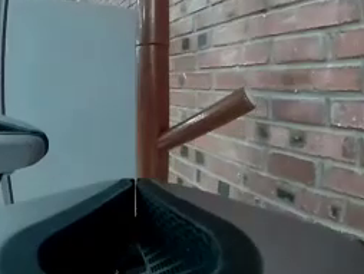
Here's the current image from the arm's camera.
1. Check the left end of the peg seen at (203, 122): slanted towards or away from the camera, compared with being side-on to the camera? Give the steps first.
Ends: left (157, 146); right (250, 96)
Axis, right to left (right, down, forward): x=-0.72, y=0.36, z=0.60
Result: Away from the camera
